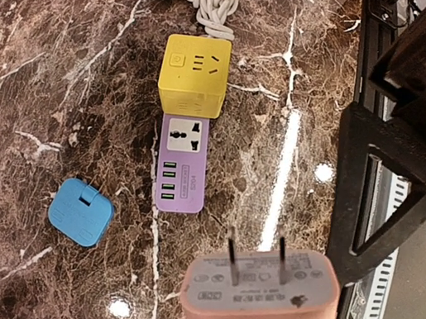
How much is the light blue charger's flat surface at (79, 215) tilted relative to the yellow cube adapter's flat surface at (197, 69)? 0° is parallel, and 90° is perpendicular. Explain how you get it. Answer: Normal (right, down, forward): x=0.16, y=-0.21, z=-0.97
Other normal: x=0.08, y=-0.20, z=-0.98
Result: 5 degrees
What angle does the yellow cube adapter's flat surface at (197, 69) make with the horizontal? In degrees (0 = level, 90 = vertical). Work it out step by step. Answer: Normal (right, down, forward): x=0.08, y=-0.20, z=-0.98
Up: x=0.15, y=-0.19, z=-0.97
Result: 4 degrees
